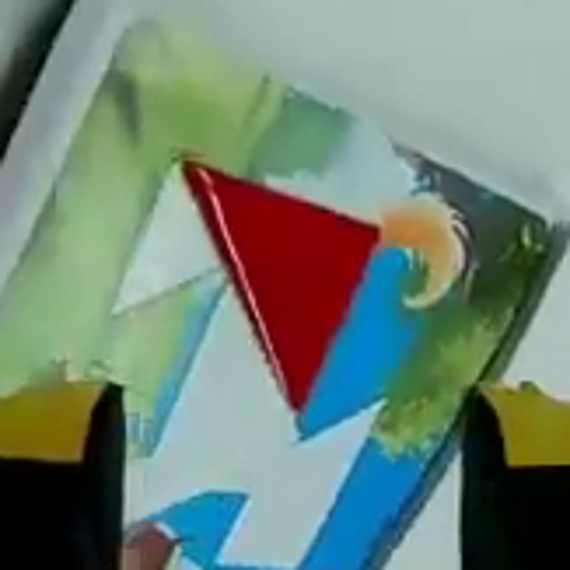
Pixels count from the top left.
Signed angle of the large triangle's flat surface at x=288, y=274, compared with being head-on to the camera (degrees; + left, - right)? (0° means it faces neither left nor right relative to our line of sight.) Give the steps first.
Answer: Normal (right, down, forward): (0.34, 0.38, -0.86)
Result: -22
